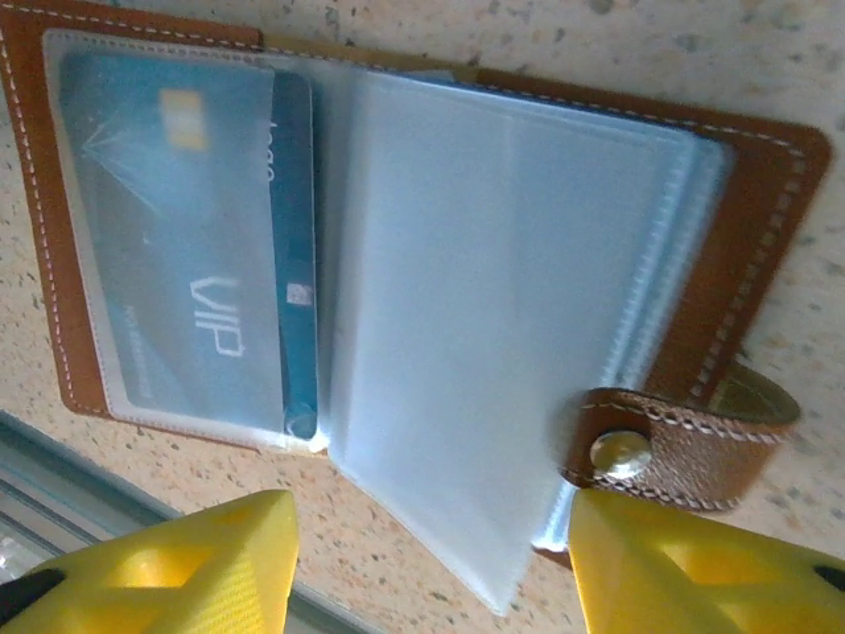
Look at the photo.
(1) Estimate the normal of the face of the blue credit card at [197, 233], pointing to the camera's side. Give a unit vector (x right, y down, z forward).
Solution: (-0.20, 0.42, -0.89)
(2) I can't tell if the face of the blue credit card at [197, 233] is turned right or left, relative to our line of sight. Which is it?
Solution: left
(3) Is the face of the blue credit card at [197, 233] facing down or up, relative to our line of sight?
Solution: down
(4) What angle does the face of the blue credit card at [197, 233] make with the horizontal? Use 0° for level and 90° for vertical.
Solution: 11°
